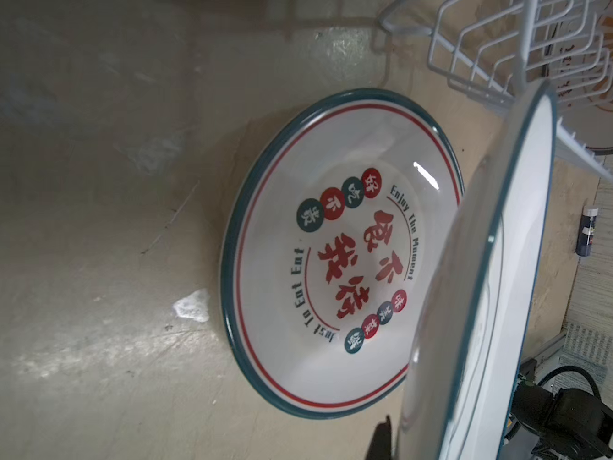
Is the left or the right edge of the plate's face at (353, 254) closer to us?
left
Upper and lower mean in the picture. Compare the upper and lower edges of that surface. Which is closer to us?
upper
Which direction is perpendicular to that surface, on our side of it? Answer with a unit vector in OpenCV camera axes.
(0.49, 0.17, -0.85)
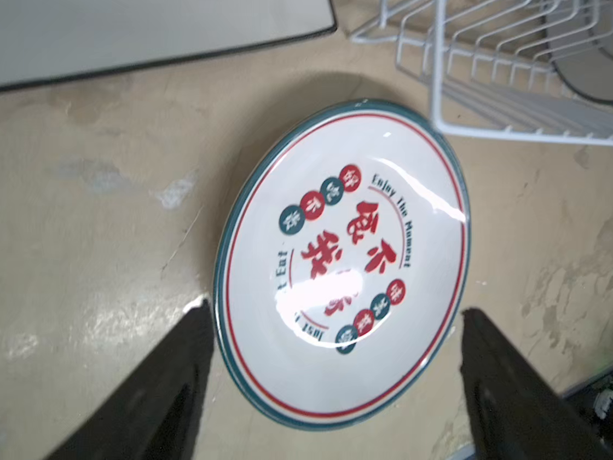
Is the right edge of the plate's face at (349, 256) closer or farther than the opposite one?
farther
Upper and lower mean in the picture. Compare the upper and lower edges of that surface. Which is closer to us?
upper
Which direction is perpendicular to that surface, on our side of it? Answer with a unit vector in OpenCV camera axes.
(0.43, 0.27, -0.86)
